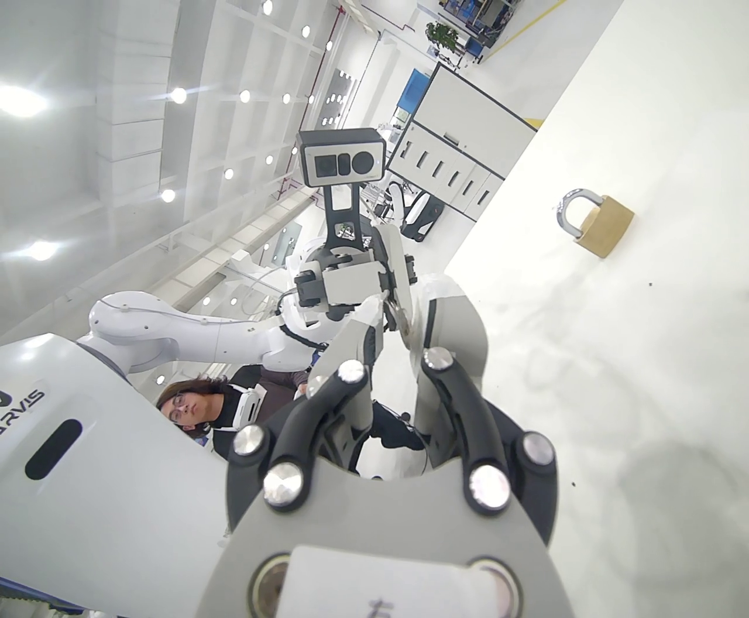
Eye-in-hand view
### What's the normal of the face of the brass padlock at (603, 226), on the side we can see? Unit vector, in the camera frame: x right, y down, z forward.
[-0.12, 0.37, -0.92]

